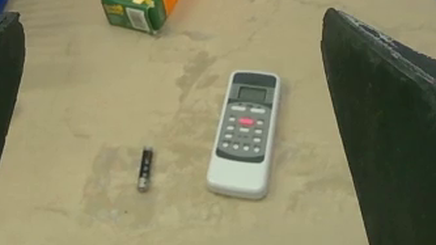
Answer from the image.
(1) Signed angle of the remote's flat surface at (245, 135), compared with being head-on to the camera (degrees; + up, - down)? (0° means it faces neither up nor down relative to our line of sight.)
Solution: 34
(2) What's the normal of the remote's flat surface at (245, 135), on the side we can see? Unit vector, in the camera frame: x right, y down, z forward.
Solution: [-0.12, -0.57, -0.81]
